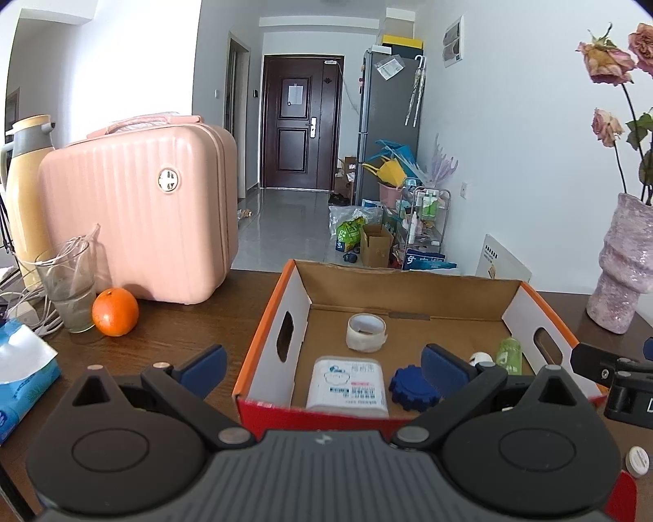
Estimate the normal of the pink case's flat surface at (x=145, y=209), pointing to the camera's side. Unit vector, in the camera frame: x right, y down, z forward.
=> [0.03, 0.43, -0.90]
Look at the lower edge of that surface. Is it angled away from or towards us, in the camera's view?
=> away
